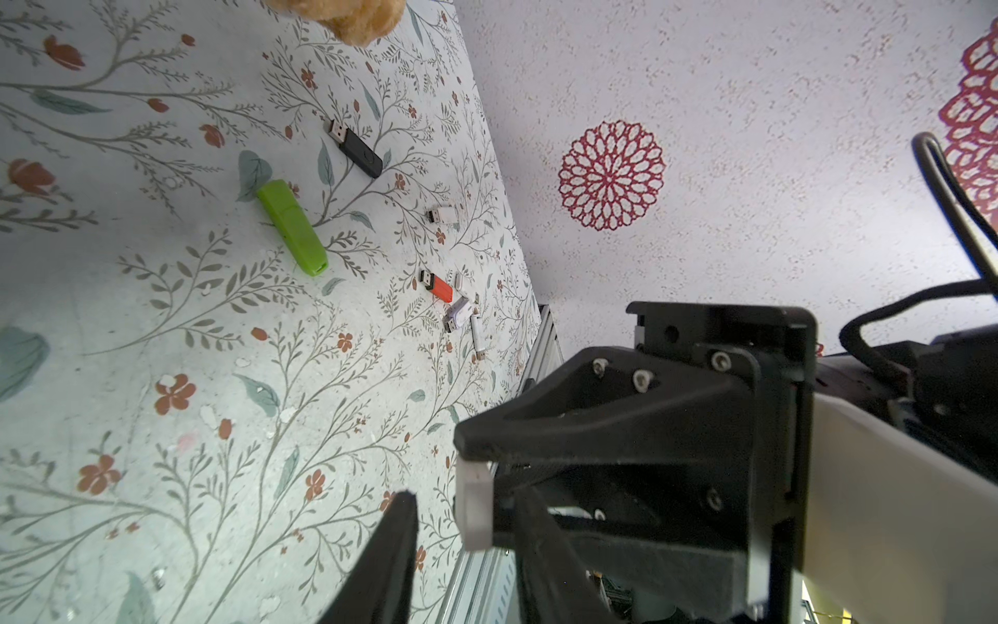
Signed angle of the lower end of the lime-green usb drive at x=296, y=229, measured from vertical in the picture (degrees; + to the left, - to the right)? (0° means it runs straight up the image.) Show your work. Ends: lower x=320, y=273; upper x=269, y=181
Result: -30
